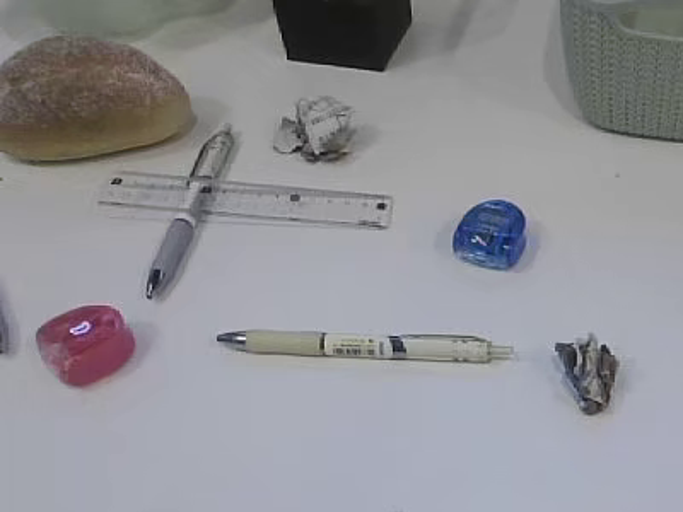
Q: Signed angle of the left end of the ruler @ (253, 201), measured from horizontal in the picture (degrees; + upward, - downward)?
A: 5
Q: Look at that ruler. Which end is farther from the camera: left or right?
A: the left end
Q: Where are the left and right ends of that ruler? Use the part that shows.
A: (97, 187) and (391, 213)
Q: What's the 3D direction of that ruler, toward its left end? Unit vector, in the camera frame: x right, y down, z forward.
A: [-0.95, -0.07, 0.30]
